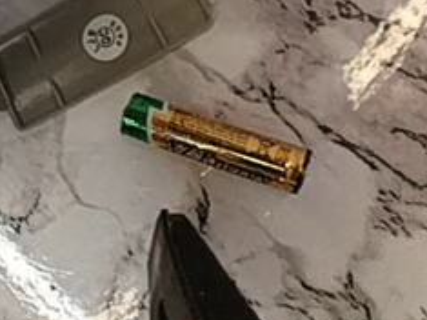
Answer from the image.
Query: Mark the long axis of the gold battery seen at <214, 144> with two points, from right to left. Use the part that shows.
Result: <306, 173> and <122, 112>
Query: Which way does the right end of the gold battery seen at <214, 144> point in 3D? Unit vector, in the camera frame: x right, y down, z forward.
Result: x=0.94, y=0.33, z=-0.09
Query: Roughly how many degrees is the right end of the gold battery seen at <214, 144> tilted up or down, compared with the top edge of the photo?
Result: 18° down
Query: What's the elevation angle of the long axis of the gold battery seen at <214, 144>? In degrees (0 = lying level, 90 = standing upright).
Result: 1°
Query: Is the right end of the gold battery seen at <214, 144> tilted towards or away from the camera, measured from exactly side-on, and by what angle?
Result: 5° towards the camera
